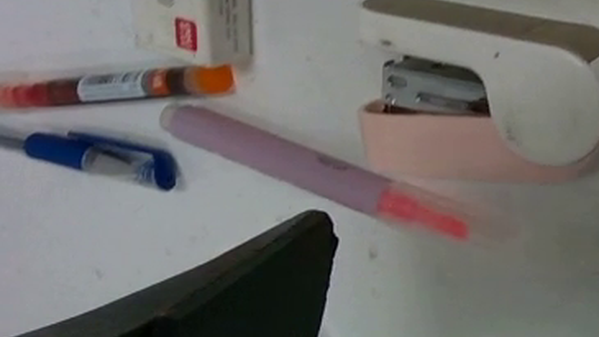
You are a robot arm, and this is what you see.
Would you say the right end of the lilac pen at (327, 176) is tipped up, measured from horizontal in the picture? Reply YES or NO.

NO

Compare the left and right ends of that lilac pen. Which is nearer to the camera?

The right end.

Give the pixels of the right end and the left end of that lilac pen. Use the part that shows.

(475, 231) and (161, 113)

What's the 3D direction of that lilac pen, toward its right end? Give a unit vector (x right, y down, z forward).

x=0.80, y=0.32, z=-0.50

